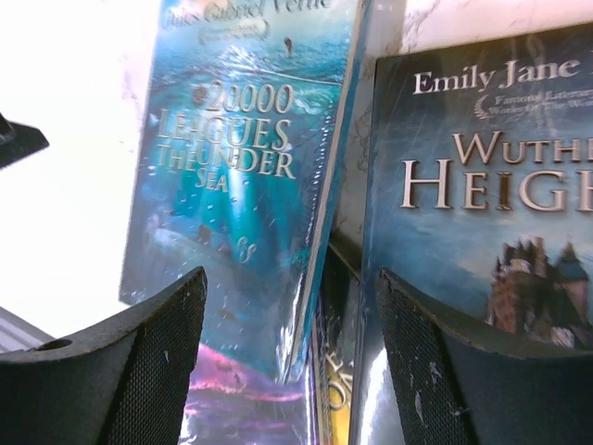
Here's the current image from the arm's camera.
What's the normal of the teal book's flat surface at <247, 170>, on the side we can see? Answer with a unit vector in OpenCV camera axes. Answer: x=-0.51, y=-0.02, z=-0.86
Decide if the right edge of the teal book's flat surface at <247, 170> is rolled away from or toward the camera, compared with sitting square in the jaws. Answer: Toward the camera.
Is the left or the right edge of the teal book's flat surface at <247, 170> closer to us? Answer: The right edge.
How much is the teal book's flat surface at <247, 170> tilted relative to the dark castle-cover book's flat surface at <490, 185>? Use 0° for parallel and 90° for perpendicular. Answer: 7 degrees.
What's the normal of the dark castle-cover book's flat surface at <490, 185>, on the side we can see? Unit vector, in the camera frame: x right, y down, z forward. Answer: x=-0.46, y=-0.12, z=-0.88
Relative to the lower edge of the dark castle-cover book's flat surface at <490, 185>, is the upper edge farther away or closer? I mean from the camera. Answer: Farther away.
